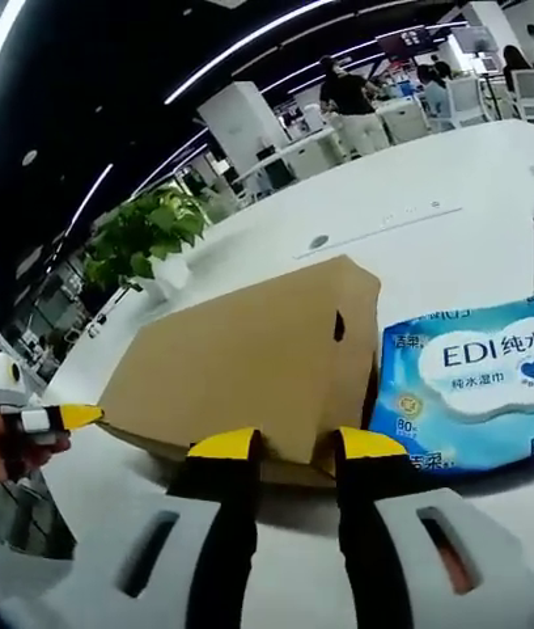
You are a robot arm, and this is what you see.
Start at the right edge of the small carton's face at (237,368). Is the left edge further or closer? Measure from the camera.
further
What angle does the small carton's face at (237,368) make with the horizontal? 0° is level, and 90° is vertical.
4 deg
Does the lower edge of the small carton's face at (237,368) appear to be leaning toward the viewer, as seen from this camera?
yes
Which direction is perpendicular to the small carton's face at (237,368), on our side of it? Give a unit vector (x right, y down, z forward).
[-0.54, -0.64, -0.54]
